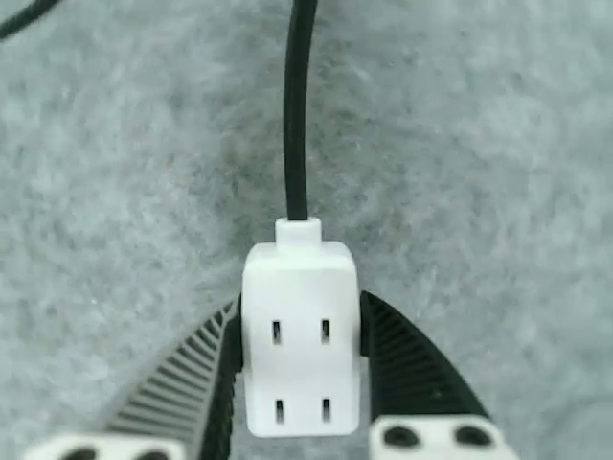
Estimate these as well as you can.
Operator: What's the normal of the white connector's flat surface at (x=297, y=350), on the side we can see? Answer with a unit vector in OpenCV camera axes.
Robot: (0.00, 0.13, -0.99)
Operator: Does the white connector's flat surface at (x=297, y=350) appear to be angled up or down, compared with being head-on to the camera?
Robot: down
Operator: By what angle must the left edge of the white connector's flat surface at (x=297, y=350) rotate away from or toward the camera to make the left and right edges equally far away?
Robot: turn it 1 deg toward the camera
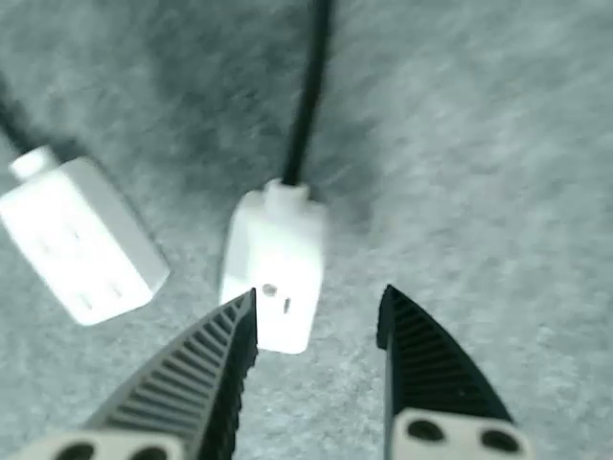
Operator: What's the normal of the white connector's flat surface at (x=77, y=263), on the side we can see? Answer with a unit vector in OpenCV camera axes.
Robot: (0.00, 0.39, -0.92)
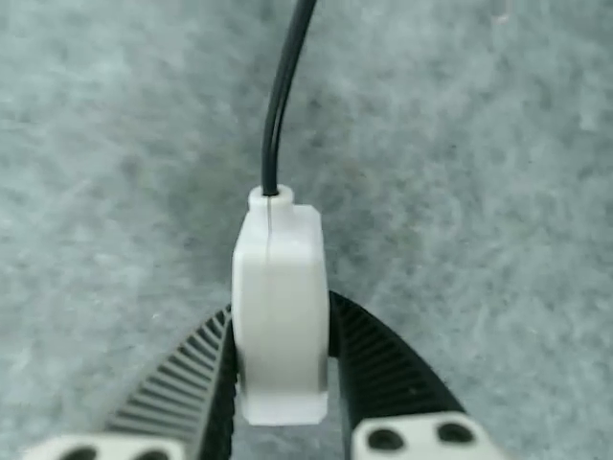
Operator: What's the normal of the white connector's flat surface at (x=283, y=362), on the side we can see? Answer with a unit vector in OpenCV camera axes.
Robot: (0.01, 0.26, -0.97)
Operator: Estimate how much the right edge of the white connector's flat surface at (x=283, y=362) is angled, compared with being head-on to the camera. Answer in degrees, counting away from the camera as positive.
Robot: -3
